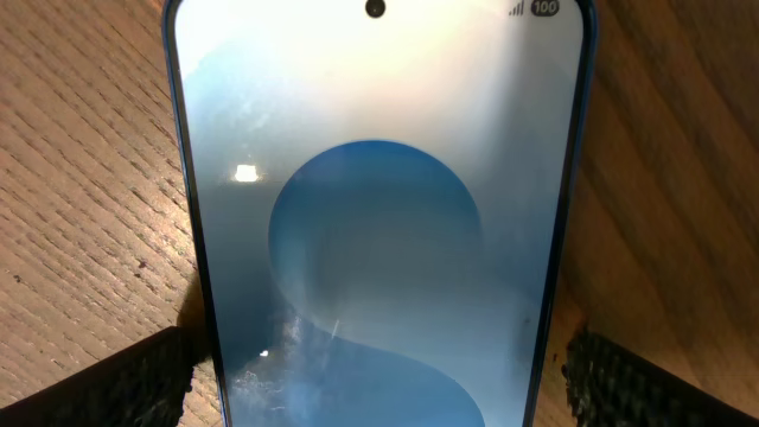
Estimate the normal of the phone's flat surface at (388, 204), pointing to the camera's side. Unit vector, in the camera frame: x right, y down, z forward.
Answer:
x=-0.02, y=0.32, z=-0.95
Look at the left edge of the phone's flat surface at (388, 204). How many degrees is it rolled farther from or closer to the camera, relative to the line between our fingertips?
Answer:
0 degrees
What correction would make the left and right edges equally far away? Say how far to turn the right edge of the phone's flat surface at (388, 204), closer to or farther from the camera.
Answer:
0 degrees
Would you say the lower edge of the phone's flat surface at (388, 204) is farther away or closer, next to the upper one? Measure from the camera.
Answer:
farther away
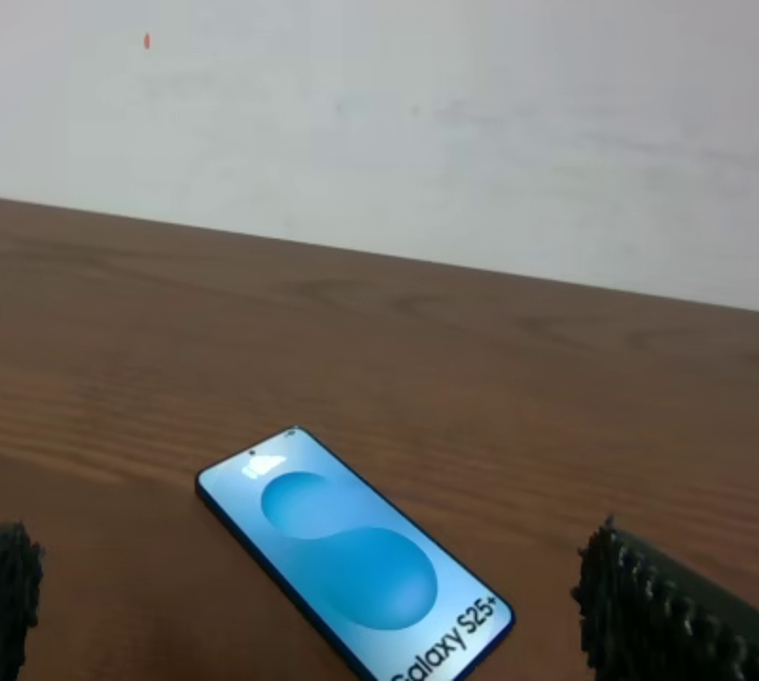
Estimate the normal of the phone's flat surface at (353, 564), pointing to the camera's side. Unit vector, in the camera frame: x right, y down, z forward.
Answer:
x=0.17, y=-0.83, z=-0.53
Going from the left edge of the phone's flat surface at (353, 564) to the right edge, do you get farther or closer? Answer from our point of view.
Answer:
farther
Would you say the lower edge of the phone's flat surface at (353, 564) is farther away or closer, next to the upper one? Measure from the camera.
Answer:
closer
